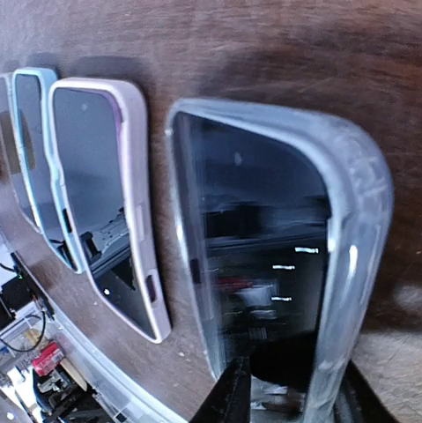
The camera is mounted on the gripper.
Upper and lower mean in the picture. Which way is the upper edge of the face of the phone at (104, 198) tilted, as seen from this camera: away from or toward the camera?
toward
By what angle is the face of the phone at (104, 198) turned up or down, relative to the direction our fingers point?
2 degrees down
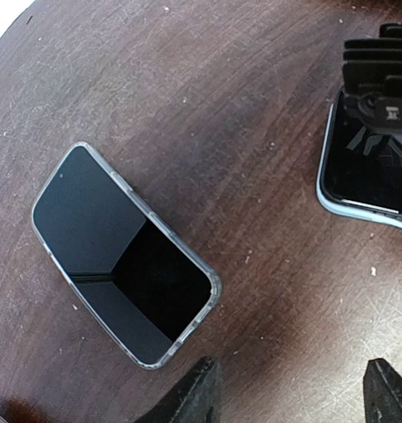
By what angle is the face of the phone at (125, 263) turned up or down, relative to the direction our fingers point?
33 degrees up
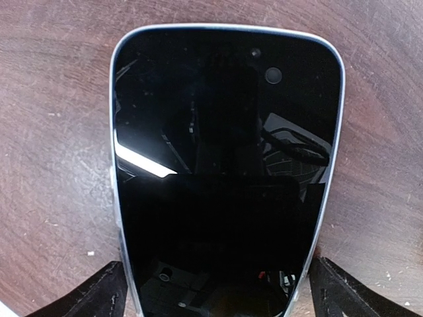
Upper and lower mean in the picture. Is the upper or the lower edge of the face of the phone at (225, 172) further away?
lower
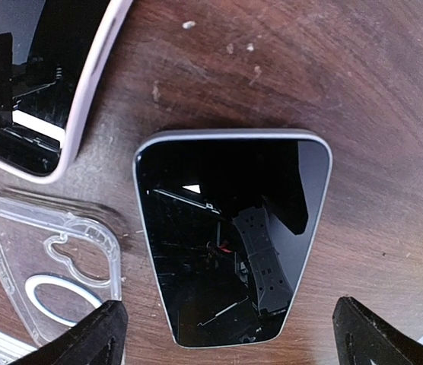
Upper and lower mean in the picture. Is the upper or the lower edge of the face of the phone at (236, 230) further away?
lower
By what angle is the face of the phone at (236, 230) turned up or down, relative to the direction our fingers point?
5 degrees down
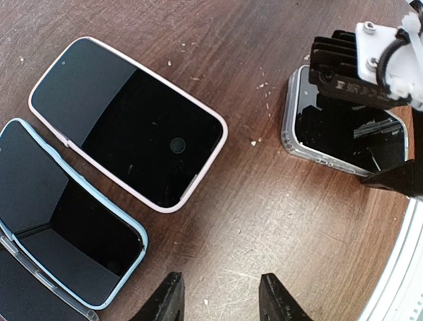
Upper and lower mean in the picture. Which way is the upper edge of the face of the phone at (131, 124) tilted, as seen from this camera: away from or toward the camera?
away
